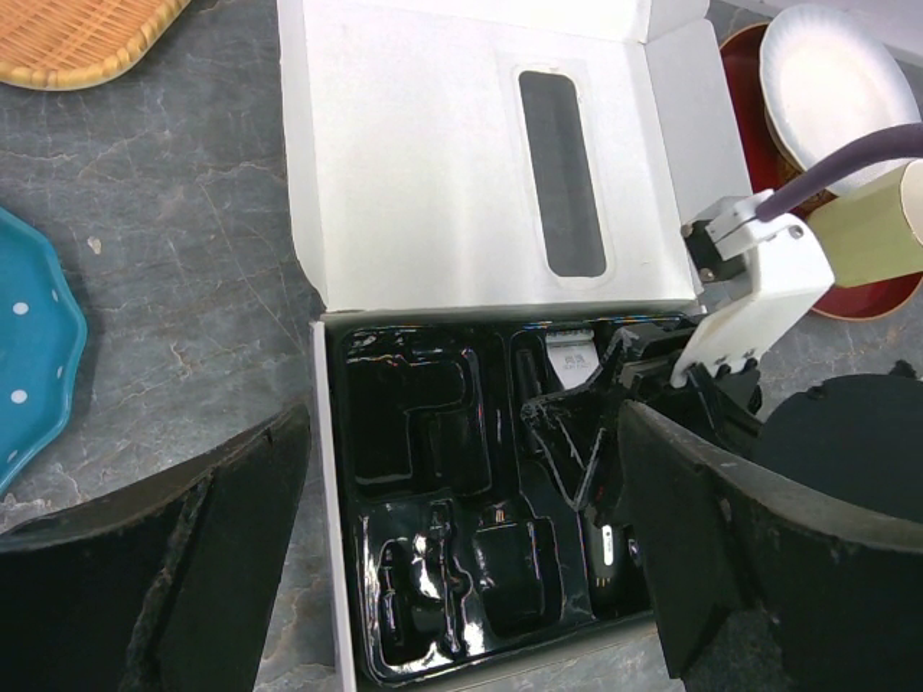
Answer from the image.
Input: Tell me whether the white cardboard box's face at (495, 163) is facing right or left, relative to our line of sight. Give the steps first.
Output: Normal (right, down, forward): [0.32, -0.20, -0.93]
Result: right
